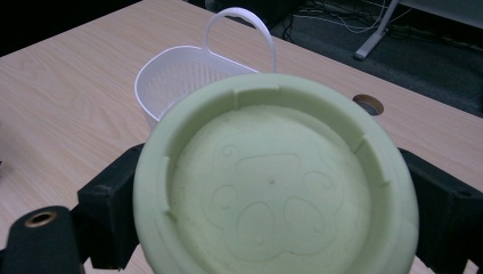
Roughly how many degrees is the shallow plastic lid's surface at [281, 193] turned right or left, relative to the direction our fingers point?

right by 1 degree

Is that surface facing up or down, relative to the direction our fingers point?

up

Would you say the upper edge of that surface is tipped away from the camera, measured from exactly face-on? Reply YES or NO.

YES

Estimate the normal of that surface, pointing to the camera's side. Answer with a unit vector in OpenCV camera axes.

x=0.03, y=-0.45, z=-0.89

